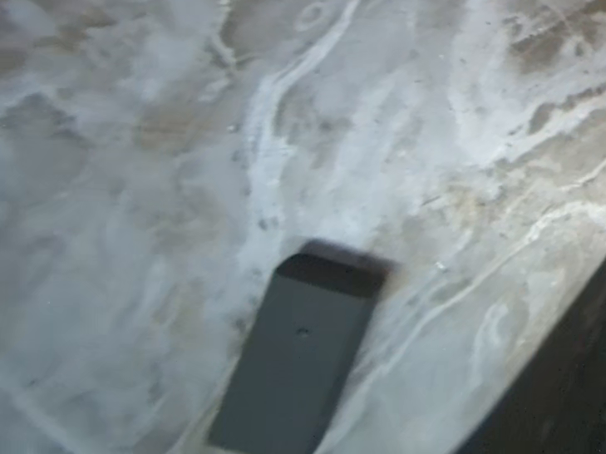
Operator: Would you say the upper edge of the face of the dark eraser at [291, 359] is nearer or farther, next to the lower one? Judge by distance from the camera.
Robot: Nearer
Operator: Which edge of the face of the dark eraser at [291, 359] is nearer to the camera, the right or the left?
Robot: The right edge
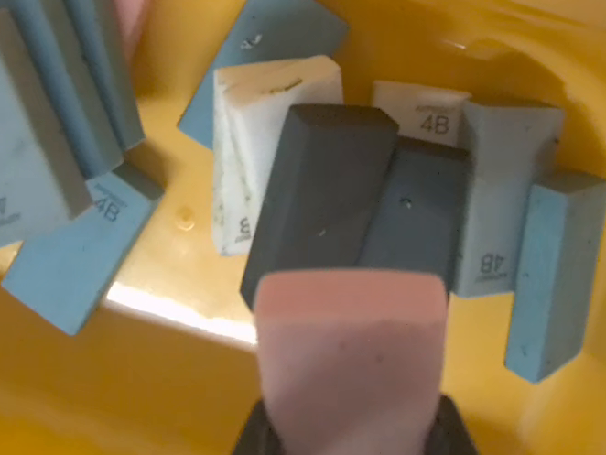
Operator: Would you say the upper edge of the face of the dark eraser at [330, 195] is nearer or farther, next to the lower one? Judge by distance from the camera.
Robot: Nearer
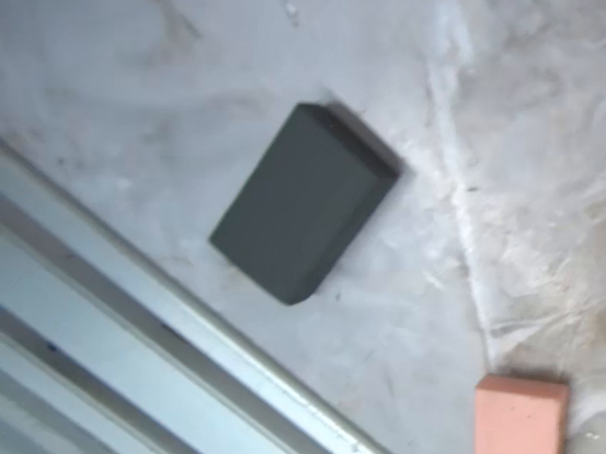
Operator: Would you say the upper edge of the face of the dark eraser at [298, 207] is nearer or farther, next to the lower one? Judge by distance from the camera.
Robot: Nearer
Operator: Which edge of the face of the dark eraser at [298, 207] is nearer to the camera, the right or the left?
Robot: The right edge
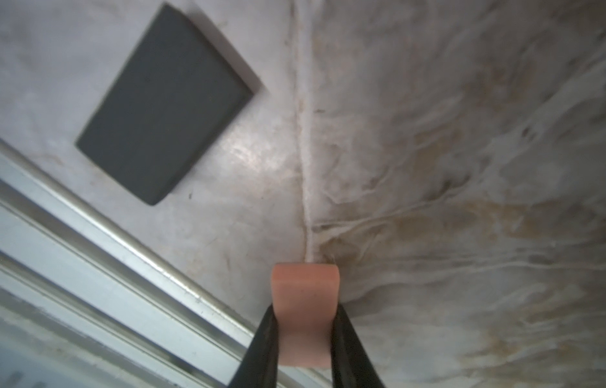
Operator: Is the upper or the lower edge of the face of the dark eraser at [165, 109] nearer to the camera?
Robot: The upper edge
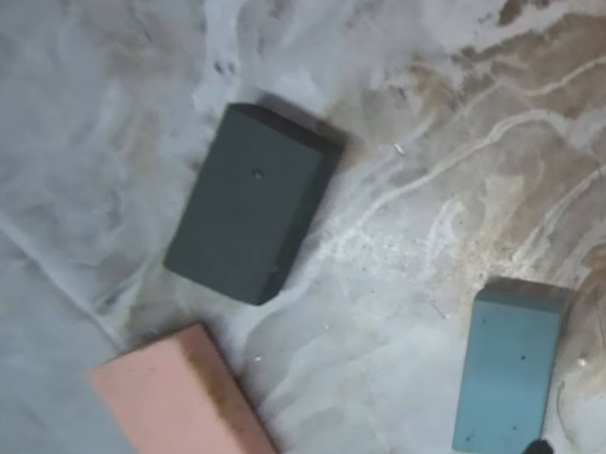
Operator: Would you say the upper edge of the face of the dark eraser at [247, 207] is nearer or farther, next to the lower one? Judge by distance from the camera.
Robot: Nearer
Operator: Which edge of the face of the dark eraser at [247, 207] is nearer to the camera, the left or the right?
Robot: The right edge
